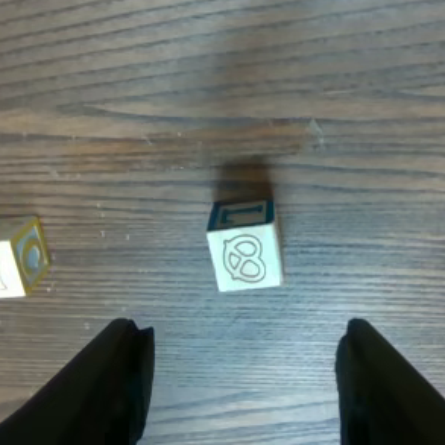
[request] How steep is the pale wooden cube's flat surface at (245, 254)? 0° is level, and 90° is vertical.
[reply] 1 degree.
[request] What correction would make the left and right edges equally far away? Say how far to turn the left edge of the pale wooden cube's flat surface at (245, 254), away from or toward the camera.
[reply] Turn it 4 degrees toward the camera.
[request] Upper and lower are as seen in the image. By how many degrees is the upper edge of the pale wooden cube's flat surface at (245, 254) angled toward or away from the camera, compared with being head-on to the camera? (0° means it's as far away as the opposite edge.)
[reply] 28 degrees toward.
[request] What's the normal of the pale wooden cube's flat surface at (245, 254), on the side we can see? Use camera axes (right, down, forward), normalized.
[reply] [-0.11, 0.41, -0.91]
